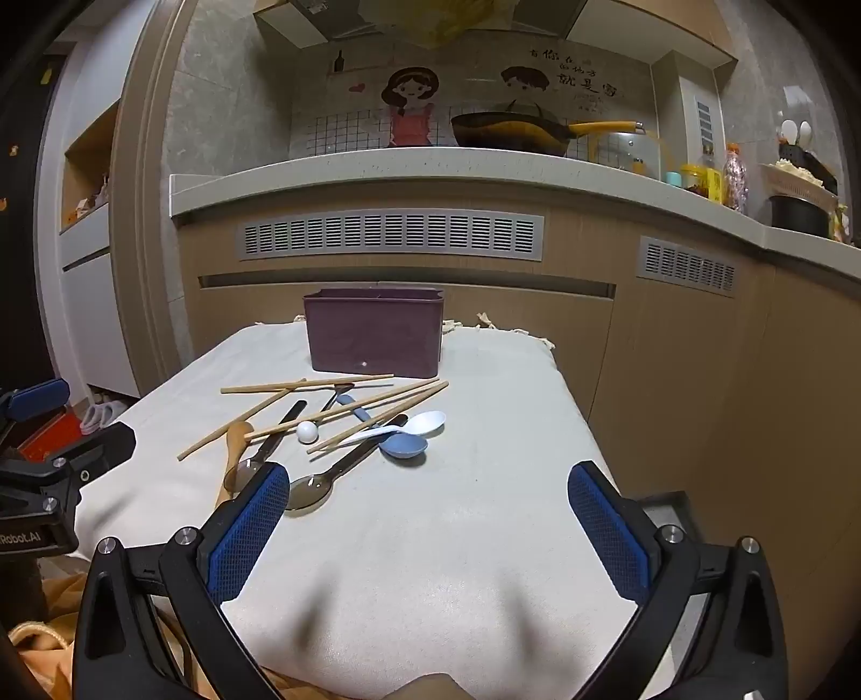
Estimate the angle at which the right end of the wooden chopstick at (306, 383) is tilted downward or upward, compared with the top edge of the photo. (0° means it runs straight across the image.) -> 5° up
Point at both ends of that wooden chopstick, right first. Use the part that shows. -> (393, 375) and (220, 391)
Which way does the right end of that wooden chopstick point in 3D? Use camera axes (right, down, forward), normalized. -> (0.98, -0.09, 0.15)
